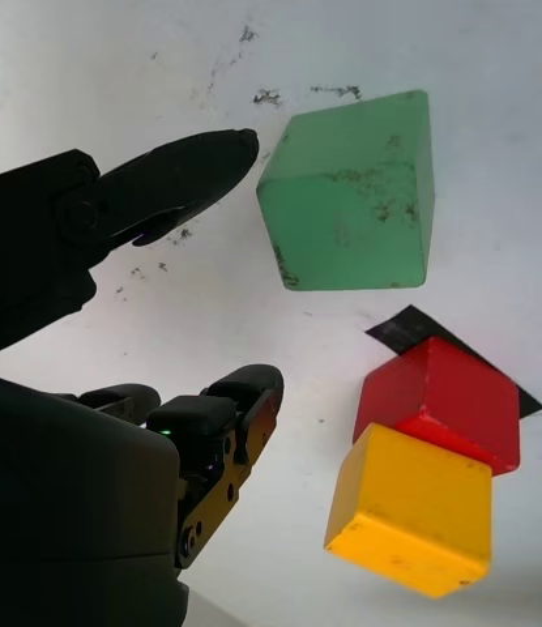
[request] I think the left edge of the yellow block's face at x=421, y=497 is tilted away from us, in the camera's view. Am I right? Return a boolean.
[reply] false
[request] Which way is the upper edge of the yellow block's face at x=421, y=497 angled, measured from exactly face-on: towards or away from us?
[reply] away
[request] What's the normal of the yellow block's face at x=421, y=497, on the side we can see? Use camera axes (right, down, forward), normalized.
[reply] (0.20, -0.65, -0.73)
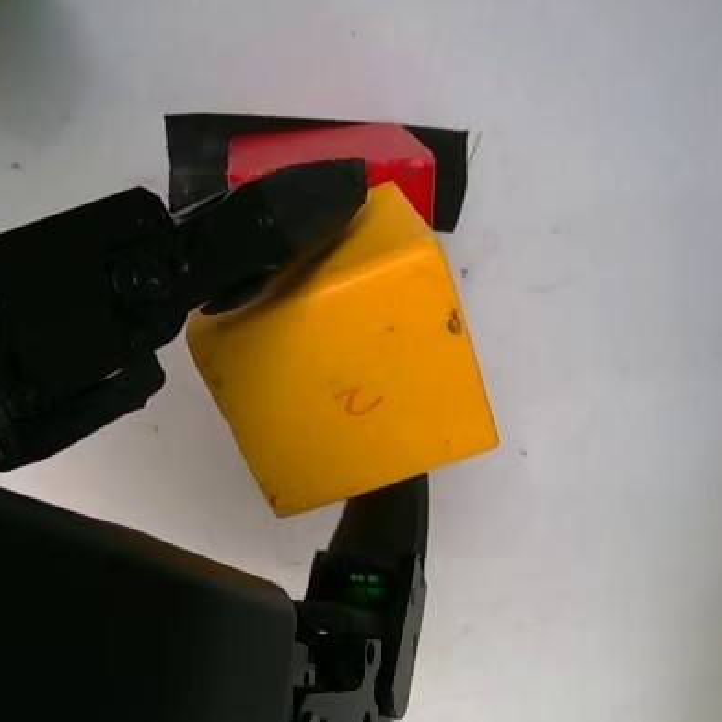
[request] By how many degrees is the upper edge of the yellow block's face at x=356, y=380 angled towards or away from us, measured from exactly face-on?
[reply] 30 degrees towards
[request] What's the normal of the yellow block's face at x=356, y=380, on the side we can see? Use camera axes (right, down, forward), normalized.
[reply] (0.11, 0.47, -0.88)
